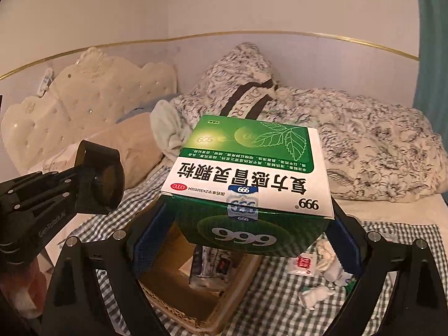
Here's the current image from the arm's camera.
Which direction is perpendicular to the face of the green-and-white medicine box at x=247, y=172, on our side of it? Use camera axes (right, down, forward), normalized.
(-0.05, -0.63, -0.77)
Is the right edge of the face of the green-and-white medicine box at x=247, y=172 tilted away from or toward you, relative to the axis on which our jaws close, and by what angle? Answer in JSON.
{"direction": "away", "degrees": 2}
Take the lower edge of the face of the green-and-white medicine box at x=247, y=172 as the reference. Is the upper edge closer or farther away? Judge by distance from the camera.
Farther away
